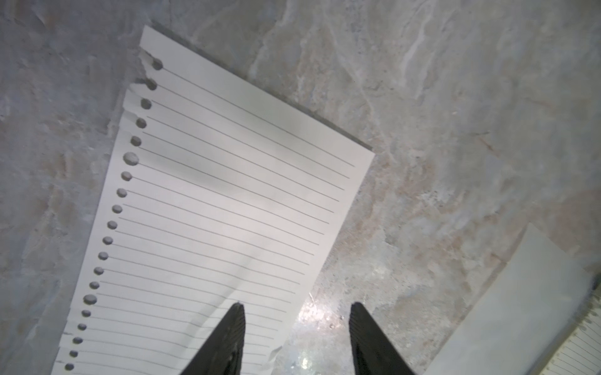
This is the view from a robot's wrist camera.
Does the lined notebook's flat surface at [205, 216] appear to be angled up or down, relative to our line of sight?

down

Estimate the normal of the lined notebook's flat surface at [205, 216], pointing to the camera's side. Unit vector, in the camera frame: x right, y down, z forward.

x=0.19, y=0.25, z=-0.95

